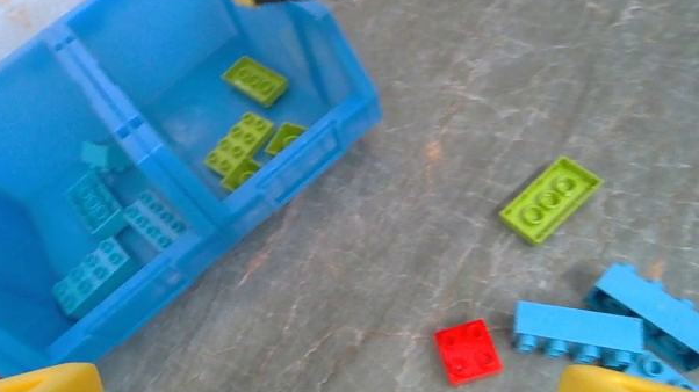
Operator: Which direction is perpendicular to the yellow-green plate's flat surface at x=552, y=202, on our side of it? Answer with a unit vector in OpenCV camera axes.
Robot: x=-0.20, y=-0.50, z=-0.84
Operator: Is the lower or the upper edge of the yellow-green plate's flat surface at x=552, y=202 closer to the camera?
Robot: The lower edge
